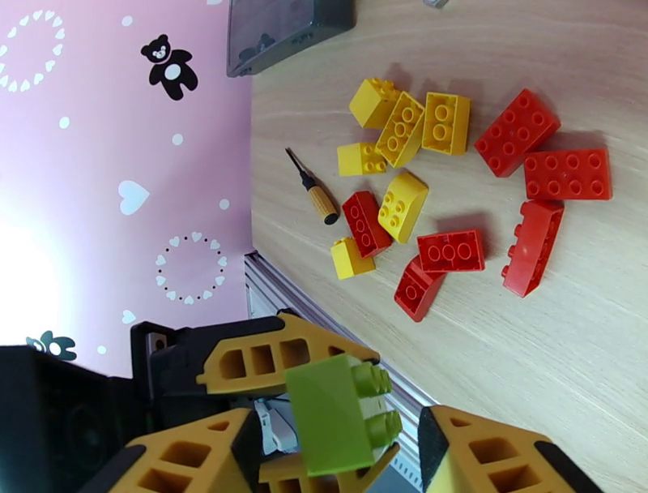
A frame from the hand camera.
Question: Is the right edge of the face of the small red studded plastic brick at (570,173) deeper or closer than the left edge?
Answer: closer

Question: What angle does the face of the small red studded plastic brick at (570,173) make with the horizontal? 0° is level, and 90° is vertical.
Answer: 2°

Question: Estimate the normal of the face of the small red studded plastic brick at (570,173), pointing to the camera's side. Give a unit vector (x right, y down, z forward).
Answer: x=-0.84, y=0.14, z=-0.53

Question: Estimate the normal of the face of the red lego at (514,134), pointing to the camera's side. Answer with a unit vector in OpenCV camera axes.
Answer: x=-0.84, y=0.16, z=-0.52

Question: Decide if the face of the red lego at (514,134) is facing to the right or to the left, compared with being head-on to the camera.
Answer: left

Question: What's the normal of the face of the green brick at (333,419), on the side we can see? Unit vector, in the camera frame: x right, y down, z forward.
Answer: x=-0.34, y=-0.39, z=-0.85

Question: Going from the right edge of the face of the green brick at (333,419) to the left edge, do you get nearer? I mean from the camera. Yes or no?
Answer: no

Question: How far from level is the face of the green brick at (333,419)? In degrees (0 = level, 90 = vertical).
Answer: 49°

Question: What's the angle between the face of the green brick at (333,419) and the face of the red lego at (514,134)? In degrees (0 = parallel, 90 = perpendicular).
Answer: 49°

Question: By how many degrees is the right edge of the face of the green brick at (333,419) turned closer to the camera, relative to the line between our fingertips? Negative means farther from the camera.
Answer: 18

